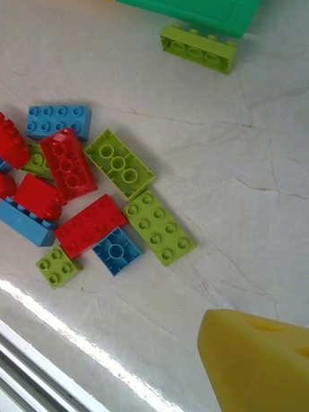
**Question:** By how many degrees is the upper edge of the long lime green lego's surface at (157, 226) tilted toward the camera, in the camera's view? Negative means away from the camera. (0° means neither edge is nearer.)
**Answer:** -4

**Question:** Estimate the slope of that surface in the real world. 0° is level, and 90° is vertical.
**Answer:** 2 deg

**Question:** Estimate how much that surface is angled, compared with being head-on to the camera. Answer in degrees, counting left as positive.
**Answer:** 4

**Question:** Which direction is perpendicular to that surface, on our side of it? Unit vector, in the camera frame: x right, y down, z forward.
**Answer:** (-0.08, -0.11, -0.99)

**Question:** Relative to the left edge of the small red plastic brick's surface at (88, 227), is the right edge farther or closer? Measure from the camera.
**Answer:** Closer

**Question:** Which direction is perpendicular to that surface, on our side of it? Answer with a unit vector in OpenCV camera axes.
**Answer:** (-0.09, -0.09, -0.99)

